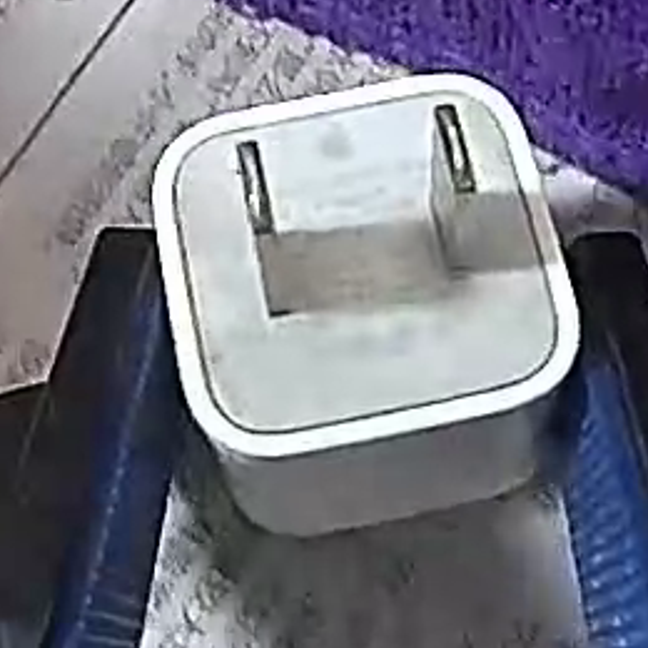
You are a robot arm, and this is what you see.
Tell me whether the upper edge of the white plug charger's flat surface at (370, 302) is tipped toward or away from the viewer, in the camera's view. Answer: away
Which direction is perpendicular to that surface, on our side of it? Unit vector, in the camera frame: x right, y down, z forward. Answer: (-0.10, -0.30, -0.95)
